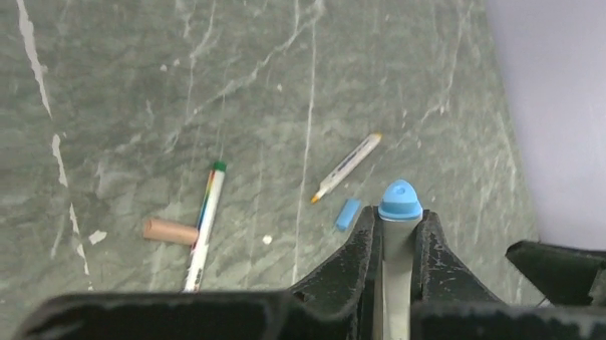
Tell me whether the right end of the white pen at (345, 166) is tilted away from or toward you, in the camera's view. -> away from me
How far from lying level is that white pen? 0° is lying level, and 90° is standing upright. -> 2°
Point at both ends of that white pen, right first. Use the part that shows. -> (380, 133) and (310, 201)
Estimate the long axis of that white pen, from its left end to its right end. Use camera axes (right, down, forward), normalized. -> (0.62, -0.57, 0.54)
